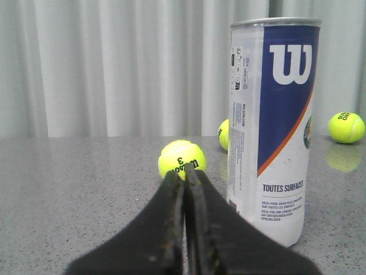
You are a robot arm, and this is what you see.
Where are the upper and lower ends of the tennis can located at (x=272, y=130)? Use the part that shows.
(x=280, y=17) and (x=264, y=242)

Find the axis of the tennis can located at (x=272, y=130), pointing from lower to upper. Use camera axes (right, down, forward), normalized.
[0.00, -0.96, -0.26]

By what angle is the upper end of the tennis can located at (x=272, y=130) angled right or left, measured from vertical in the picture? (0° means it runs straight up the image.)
4 degrees right.

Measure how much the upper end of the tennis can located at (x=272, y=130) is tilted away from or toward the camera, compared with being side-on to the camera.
15 degrees toward.

